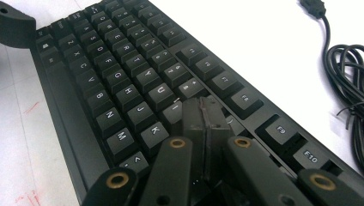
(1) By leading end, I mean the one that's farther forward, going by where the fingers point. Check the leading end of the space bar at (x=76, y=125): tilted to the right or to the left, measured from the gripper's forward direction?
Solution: to the left
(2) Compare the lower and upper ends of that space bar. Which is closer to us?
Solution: the lower end
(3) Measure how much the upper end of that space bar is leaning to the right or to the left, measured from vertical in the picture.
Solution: 21 deg to the left
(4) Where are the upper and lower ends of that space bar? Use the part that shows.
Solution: (x=53, y=64) and (x=98, y=183)
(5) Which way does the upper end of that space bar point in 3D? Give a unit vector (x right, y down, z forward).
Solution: (-0.56, -0.68, 0.48)
